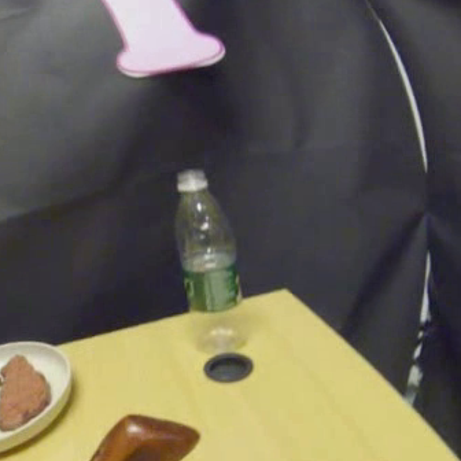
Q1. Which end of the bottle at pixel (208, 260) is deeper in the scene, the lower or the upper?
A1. lower

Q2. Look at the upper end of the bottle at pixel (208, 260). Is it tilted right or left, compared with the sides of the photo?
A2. left

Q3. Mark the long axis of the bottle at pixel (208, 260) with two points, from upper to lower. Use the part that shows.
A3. (190, 169) and (220, 352)

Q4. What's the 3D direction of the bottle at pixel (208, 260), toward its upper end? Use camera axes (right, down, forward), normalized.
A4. (-0.12, -0.99, -0.11)

